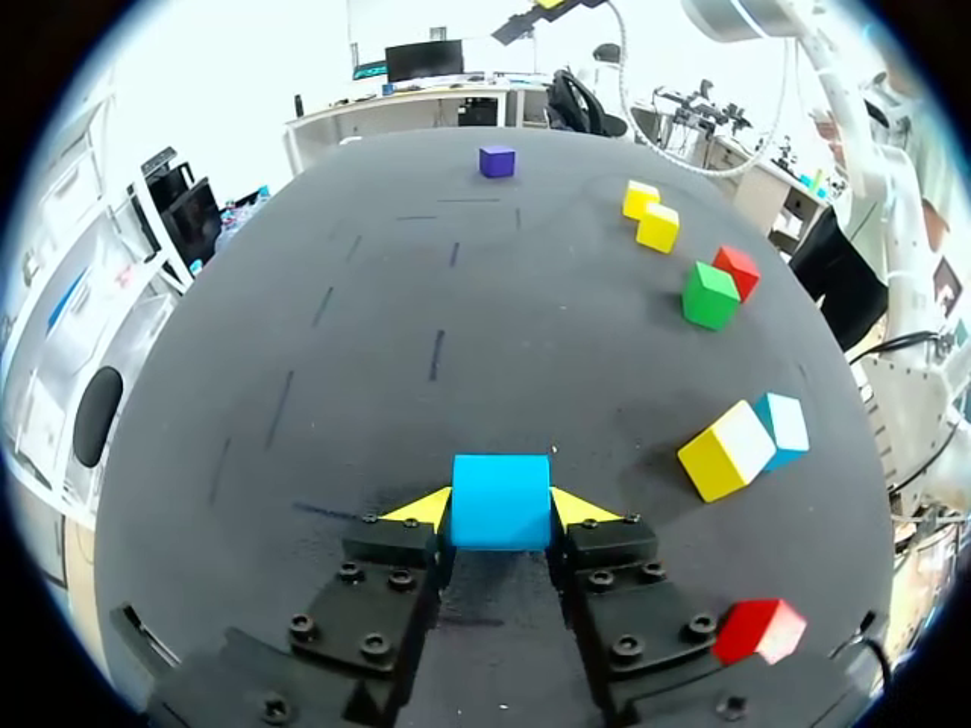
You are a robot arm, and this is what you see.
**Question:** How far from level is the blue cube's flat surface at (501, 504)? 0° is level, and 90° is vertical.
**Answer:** 2 degrees

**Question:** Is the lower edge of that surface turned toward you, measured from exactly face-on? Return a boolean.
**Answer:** true

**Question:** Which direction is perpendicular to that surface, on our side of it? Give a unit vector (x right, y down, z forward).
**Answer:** x=-0.01, y=-0.61, z=-0.80

